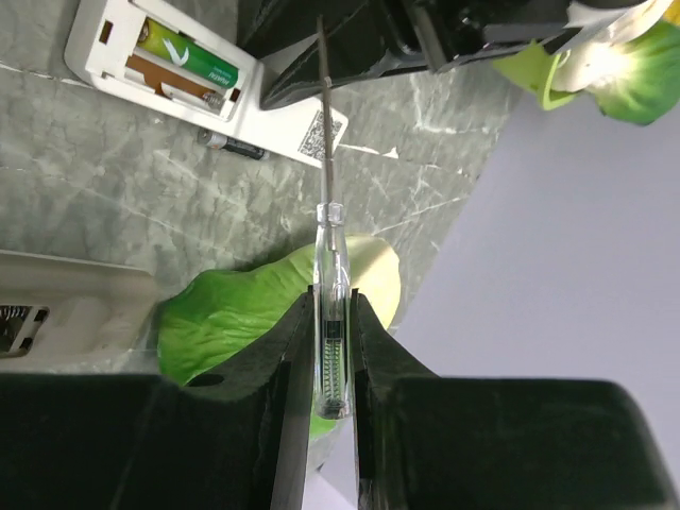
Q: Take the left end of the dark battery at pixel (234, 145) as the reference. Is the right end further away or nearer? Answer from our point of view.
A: further away
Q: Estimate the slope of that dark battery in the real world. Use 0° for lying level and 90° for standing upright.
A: 1°
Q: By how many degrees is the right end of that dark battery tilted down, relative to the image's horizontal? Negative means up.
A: 17
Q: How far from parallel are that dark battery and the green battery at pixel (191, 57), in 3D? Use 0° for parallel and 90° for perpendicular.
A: 1°
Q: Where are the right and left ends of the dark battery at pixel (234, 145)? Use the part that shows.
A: (268, 156) and (198, 134)
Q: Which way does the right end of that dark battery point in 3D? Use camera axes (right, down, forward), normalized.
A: (0.52, 0.01, 0.85)
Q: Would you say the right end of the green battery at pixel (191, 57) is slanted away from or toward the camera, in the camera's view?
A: away
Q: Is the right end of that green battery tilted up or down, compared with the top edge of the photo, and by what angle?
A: down by 26°
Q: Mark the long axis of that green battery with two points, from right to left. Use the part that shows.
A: (237, 80) and (140, 32)
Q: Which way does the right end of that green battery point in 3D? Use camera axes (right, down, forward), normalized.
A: (0.51, 0.00, 0.86)
